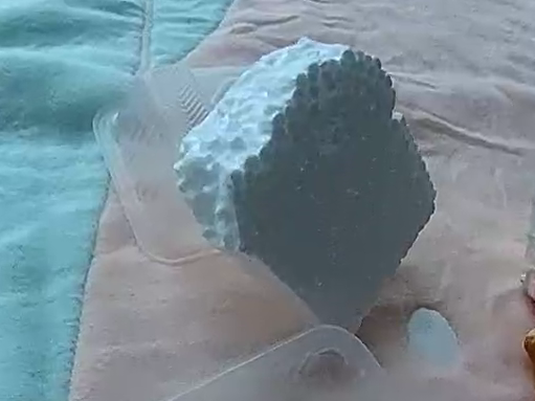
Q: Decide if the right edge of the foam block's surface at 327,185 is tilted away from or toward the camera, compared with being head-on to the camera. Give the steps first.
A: Normal (right, down, forward): x=0.64, y=0.08, z=-0.76
Result: away
